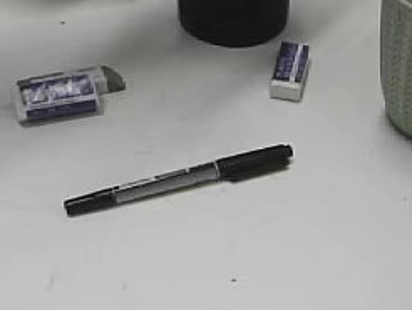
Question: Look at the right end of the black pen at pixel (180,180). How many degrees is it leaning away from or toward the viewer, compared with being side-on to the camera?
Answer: Away by 10 deg.

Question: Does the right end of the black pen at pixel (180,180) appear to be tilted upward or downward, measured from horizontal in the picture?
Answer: Up.

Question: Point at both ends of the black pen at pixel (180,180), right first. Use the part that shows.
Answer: (292,153) and (65,208)

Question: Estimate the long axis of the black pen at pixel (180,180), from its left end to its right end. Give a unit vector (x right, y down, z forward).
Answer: x=0.95, y=-0.23, z=0.21

